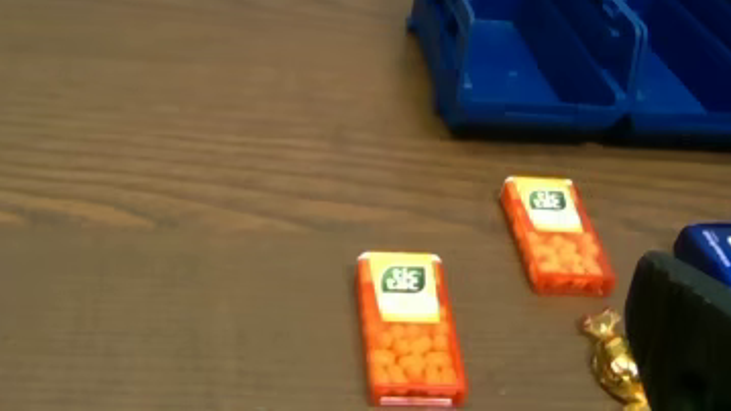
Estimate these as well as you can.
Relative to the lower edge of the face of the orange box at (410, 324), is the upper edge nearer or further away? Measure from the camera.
further away
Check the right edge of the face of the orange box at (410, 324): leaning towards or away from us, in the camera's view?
away
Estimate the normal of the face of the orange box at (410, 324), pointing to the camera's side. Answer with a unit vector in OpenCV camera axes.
(0.12, -0.66, -0.74)
